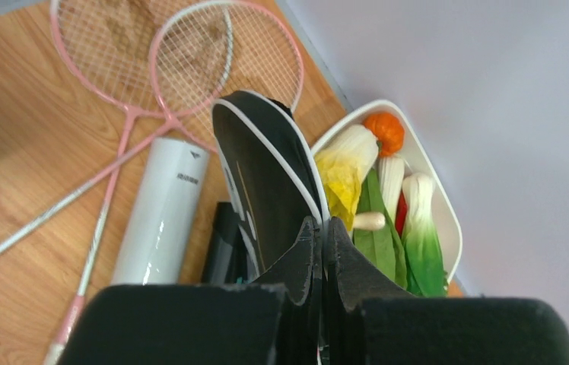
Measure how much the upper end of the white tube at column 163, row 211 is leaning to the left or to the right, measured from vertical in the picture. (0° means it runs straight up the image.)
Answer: 14 degrees right
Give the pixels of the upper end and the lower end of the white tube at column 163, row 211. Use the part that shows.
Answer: column 181, row 140 and column 143, row 287
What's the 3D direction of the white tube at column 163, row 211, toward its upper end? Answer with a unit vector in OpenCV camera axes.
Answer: x=0.18, y=-0.97, z=0.18
